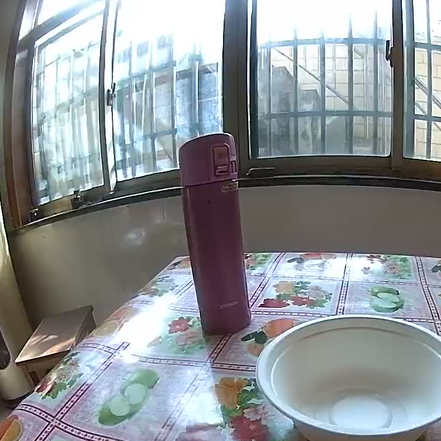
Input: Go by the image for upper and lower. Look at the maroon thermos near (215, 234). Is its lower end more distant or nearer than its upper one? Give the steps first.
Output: Ends: lower (228, 335); upper (207, 134)
Axis, upper to lower (right, down, forward): [0.11, 0.98, 0.18]
Result: More distant.
